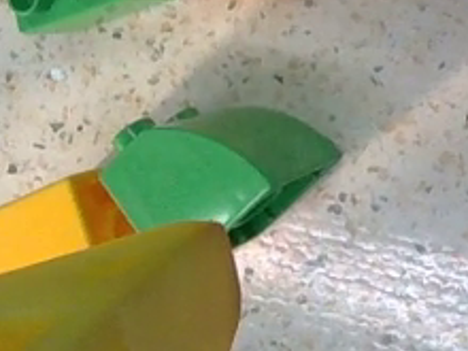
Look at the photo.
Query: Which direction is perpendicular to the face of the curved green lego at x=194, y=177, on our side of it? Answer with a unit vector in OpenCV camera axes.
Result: (-0.54, 0.19, -0.82)
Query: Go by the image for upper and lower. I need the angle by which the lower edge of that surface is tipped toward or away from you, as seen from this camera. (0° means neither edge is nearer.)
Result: away by 13°
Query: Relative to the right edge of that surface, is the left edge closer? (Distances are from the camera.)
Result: no
